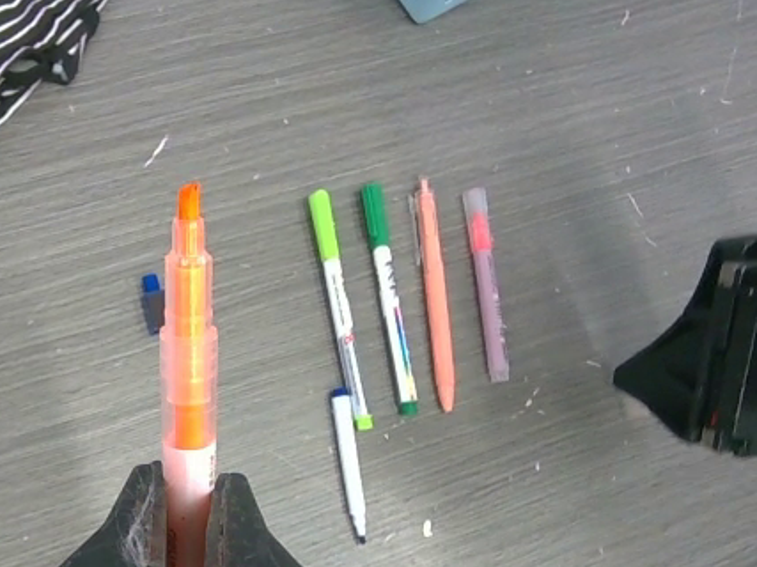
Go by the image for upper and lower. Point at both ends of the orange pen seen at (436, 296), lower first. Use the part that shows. (449, 411) and (421, 178)
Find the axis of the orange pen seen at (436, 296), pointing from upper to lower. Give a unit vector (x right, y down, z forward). (0.11, 0.95, -0.30)
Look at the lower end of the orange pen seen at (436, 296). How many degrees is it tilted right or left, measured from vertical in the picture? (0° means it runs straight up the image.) 7° right.
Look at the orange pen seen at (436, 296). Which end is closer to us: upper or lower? Lower.
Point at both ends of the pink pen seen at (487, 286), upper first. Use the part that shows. (472, 188) and (500, 382)
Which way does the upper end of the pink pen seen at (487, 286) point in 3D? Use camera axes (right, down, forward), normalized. (-0.13, -0.95, 0.30)
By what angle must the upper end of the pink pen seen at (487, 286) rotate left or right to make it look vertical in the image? Turn it 8° right.
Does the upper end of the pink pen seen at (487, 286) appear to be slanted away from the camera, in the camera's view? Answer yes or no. Yes.
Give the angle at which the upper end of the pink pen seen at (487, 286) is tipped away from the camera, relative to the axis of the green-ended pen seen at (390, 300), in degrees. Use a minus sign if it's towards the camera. 3
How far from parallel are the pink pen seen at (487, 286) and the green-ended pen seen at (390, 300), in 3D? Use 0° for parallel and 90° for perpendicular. 4°.
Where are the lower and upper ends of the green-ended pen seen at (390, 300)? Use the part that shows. (409, 414) and (369, 183)
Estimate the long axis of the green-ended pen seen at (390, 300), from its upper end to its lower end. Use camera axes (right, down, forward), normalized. (0.18, 0.95, -0.26)
